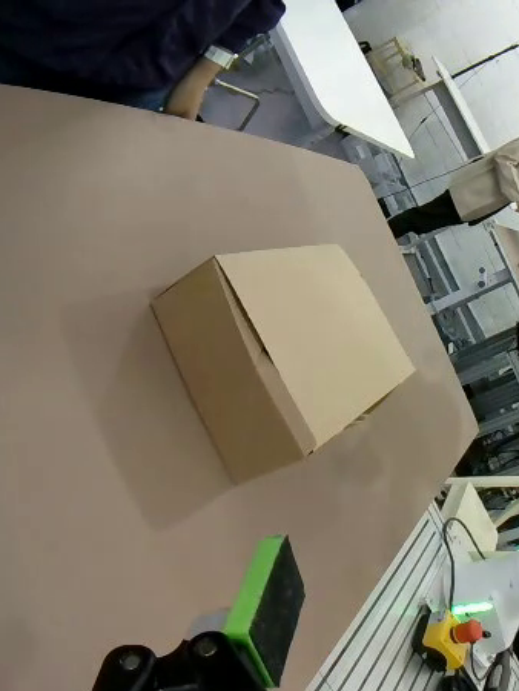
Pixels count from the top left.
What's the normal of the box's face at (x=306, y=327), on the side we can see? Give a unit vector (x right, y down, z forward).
[0.70, -0.42, -0.58]
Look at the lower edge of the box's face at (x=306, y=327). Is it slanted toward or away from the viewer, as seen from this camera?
Toward the viewer.
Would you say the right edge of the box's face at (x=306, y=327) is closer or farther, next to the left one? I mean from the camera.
Farther.
